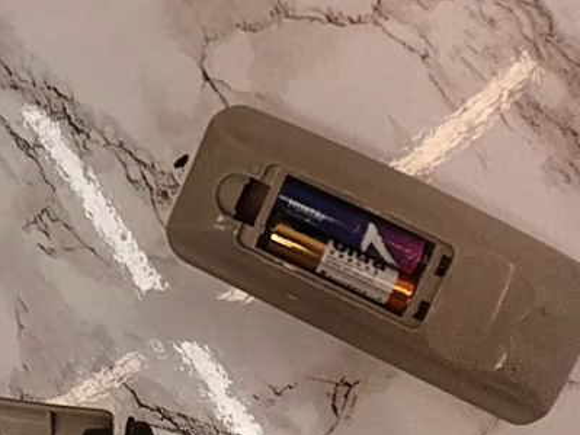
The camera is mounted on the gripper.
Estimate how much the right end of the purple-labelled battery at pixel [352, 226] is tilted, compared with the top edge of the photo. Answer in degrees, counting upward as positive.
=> -25
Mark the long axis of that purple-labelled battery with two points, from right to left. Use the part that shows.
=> [423, 259] and [280, 193]
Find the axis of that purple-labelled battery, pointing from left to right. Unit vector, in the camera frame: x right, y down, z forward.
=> x=0.91, y=0.41, z=-0.09
